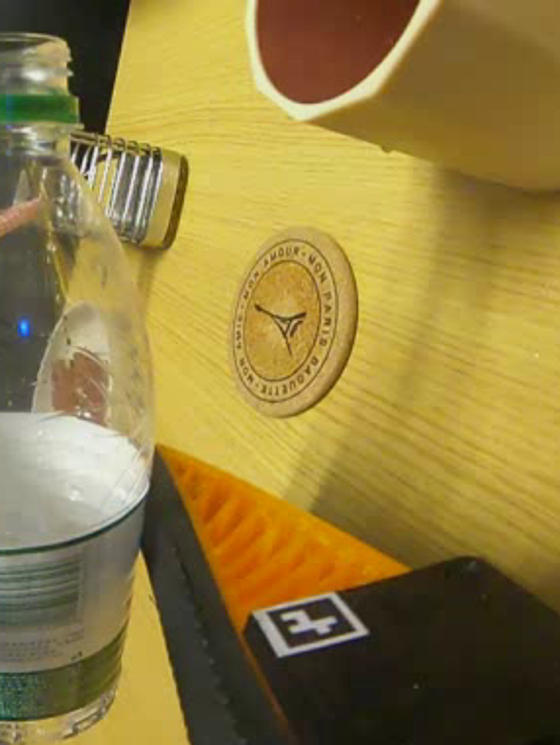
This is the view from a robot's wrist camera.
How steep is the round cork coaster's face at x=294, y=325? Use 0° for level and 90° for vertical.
1°
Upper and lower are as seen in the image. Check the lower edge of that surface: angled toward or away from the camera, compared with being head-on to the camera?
toward
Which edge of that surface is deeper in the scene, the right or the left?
left
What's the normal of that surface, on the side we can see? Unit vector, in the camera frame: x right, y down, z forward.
x=-0.76, y=-0.11, z=-0.64
